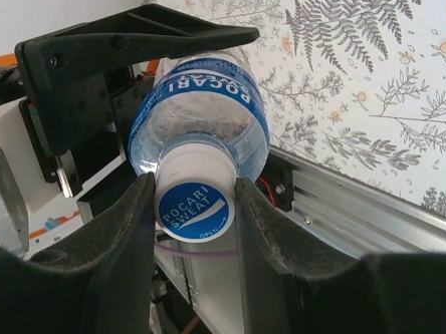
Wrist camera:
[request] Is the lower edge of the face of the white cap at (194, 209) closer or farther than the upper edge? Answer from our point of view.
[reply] Farther.
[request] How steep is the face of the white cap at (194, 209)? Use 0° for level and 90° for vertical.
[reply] 62 deg.
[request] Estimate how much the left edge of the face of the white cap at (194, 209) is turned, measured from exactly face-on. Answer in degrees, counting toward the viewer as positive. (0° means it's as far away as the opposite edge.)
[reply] 2
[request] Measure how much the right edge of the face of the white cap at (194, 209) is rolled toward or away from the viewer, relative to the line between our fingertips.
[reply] Away by 3 deg.
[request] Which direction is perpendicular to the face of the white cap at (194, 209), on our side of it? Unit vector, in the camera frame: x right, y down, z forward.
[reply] x=0.09, y=0.49, z=-0.87
